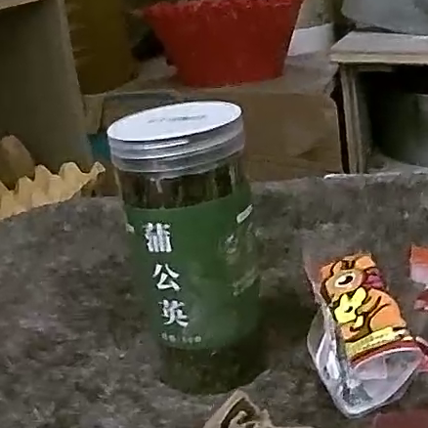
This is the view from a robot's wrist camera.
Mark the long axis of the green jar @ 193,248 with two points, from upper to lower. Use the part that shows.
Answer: 172,104 and 216,393
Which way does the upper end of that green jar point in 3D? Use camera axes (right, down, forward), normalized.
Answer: (-0.13, -0.94, -0.32)
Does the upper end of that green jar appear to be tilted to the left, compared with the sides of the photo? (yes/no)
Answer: Yes.
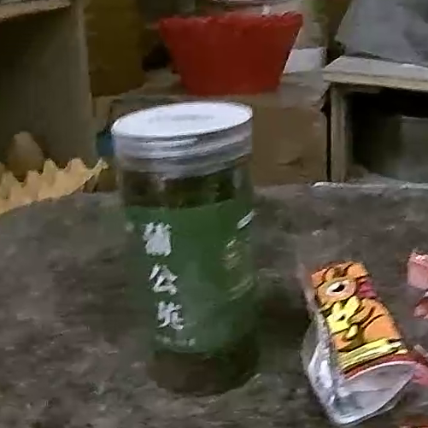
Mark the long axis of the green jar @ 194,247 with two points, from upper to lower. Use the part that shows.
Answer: 179,103 and 215,392
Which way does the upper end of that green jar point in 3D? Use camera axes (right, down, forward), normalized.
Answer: (-0.10, -0.94, -0.33)
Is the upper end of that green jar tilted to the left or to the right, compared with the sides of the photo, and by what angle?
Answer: To the left by 7 degrees.
